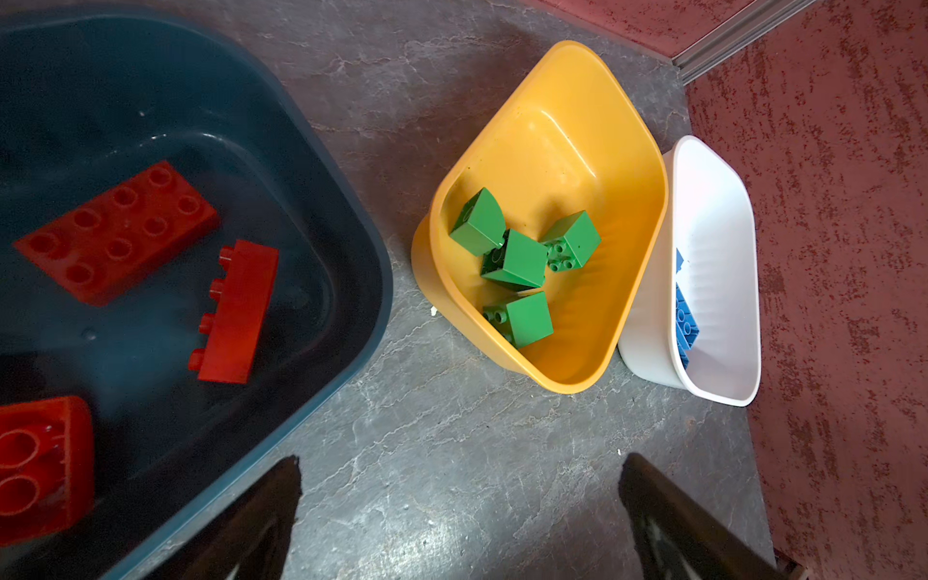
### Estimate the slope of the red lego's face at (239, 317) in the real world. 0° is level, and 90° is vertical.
1 deg.

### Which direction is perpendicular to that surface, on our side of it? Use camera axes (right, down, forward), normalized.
[0.47, -0.13, -0.87]

